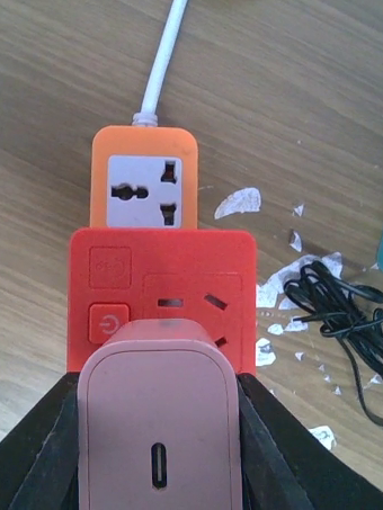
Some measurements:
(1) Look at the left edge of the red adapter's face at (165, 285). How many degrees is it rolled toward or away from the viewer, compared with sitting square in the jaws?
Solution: 4° toward.
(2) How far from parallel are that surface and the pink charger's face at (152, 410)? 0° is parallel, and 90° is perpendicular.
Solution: 7°.
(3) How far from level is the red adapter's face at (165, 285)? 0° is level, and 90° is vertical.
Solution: 1°.
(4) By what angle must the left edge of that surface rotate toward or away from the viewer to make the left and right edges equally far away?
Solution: Turn it 5° away from the viewer.
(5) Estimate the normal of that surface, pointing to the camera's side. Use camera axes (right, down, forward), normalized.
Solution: (0.14, -0.04, -0.99)
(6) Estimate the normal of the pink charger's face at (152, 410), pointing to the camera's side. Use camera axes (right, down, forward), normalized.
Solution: (0.05, -0.13, -0.99)
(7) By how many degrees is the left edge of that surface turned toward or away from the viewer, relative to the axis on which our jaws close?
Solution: 1° away.
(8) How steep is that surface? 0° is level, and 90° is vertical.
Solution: 7°.
